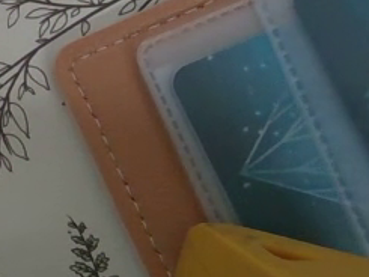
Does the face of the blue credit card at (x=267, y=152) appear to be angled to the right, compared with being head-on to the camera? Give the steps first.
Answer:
Normal (right, down, forward): [0.16, 0.04, -0.99]
Result: yes
